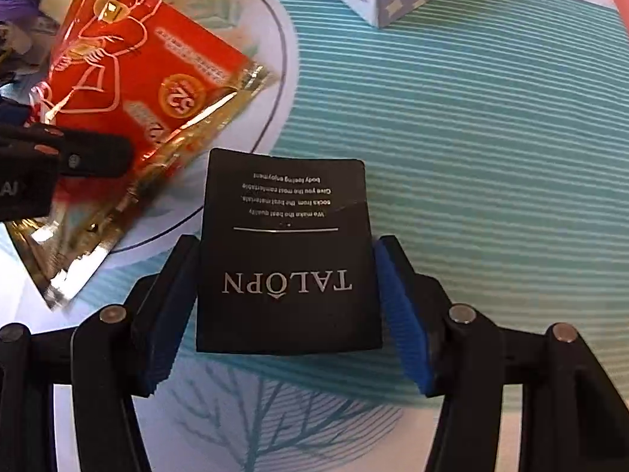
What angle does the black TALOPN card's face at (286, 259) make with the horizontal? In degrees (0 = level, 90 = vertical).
13°
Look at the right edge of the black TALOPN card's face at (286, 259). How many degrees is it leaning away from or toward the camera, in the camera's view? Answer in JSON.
{"direction": "away", "degrees": 4}
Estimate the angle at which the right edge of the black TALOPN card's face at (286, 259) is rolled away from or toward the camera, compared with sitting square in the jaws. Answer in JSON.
{"direction": "away", "degrees": 4}
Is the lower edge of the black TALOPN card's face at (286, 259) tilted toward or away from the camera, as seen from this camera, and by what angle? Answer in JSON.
{"direction": "toward", "degrees": 11}
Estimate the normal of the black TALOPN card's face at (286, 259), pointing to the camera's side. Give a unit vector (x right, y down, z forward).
x=0.14, y=-0.26, z=-0.96
